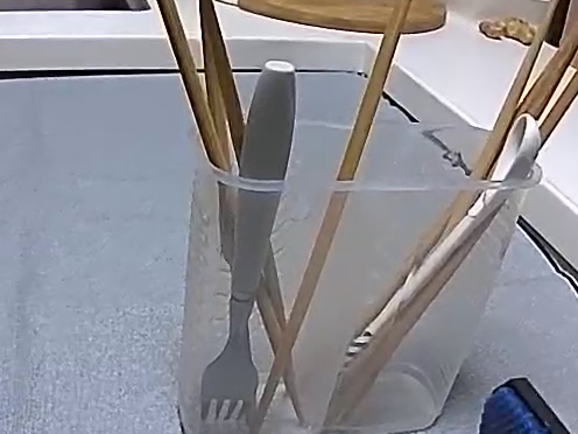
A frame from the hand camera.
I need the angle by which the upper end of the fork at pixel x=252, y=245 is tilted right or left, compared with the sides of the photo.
9 degrees right
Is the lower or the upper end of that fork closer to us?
Upper
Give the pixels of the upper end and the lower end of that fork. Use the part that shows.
x=278, y=63 and x=224, y=427
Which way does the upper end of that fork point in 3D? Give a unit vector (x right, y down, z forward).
[0.14, -0.83, -0.54]
